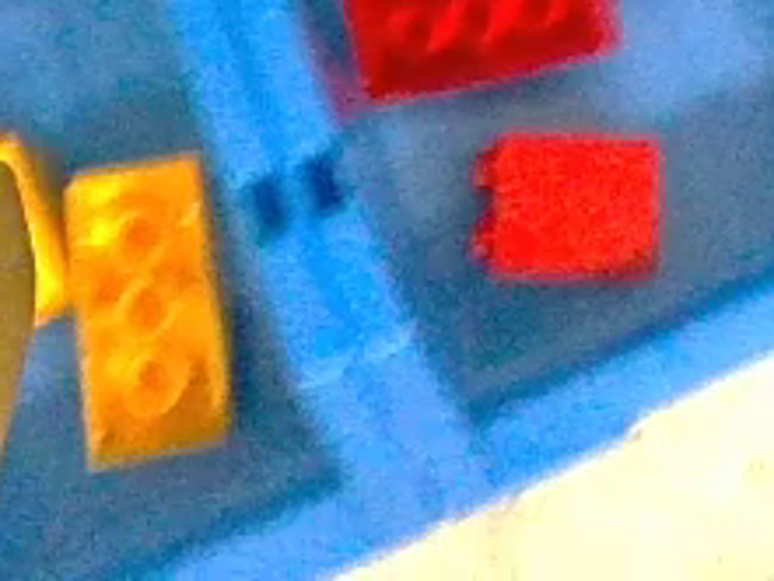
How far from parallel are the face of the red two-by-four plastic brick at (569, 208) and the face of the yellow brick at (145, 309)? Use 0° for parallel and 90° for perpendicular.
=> 3°
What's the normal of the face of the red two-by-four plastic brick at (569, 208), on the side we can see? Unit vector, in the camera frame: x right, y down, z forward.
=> (0.00, 0.04, -1.00)
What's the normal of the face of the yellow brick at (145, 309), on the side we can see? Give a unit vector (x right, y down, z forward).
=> (-0.05, 0.01, -1.00)
